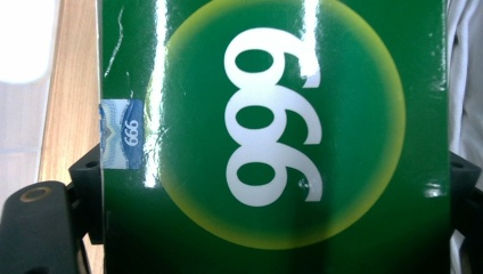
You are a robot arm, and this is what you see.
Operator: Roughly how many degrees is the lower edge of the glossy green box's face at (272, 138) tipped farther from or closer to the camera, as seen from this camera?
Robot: farther from the camera by 4 degrees
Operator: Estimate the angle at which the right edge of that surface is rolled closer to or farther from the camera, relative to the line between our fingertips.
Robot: 0 degrees
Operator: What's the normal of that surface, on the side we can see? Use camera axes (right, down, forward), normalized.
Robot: (0.00, 0.07, -1.00)
